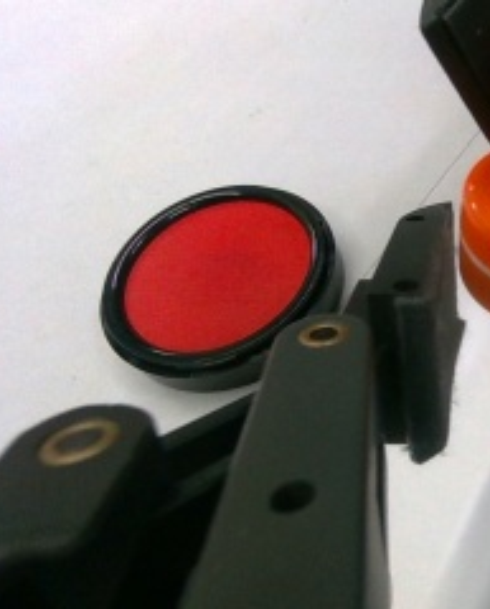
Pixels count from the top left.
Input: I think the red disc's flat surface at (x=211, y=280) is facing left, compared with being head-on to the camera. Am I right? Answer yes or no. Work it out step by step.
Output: Normal (right, down, forward): x=-0.38, y=-0.53, z=-0.75
Result: yes
